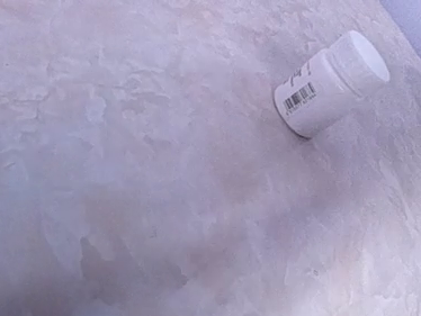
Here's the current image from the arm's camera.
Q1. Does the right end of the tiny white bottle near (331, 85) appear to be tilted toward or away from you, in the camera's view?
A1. Toward

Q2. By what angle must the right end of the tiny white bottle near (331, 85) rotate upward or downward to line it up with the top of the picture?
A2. Turn it down by 40 degrees

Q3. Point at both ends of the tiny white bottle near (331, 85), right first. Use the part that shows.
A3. (375, 48) and (286, 123)

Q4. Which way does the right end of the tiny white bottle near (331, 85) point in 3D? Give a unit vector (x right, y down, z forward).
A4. x=0.58, y=-0.51, z=-0.63

